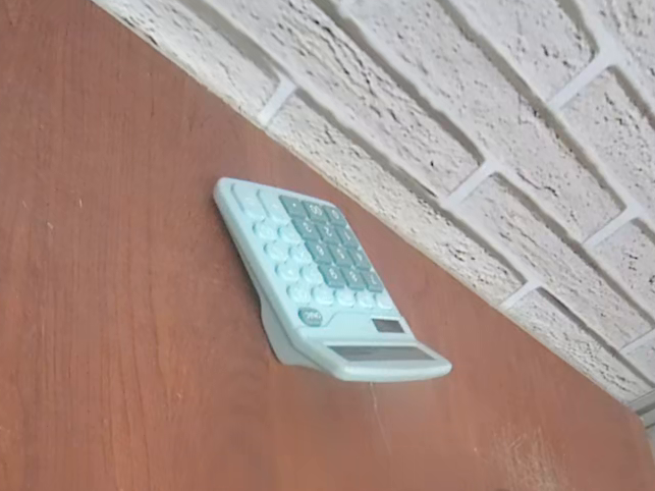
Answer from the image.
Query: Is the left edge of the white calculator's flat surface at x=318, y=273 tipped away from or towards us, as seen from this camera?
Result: Towards us
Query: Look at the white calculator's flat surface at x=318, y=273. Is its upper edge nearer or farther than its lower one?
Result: Farther
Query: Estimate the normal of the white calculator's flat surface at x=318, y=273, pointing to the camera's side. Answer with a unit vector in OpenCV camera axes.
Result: [0.61, -0.68, -0.41]
